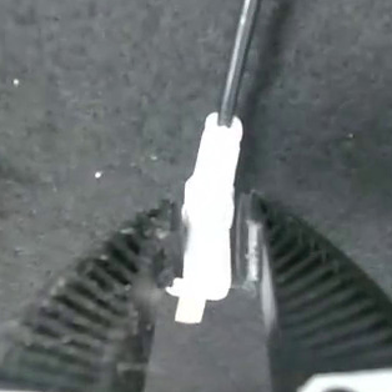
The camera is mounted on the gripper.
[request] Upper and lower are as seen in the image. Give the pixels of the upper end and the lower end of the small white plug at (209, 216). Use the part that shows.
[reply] (218, 114) and (199, 324)
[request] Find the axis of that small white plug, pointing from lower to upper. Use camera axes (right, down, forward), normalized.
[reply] [0.08, -0.95, -0.31]
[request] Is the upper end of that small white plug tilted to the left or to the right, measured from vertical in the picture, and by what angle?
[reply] 5° right
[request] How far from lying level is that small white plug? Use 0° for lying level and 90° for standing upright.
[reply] 16°
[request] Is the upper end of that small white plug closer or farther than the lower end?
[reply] Closer
